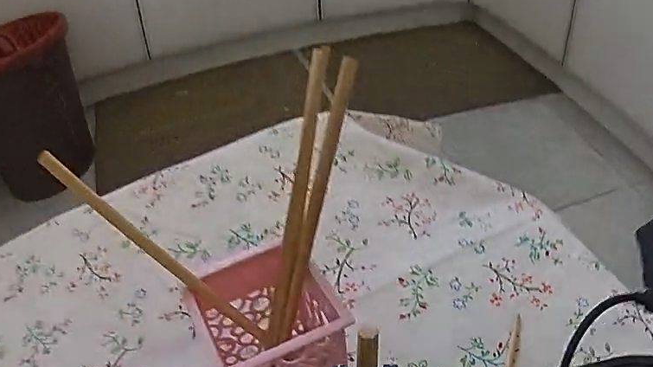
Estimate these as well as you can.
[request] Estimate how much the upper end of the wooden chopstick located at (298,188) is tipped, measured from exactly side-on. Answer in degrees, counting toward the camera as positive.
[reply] 2
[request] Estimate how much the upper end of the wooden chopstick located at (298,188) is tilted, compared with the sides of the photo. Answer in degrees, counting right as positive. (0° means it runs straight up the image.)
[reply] 9
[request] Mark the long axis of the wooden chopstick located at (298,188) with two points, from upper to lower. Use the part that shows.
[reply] (324,46) and (276,332)
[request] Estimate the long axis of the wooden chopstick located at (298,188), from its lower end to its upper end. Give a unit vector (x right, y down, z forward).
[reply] (0.17, -0.99, -0.01)
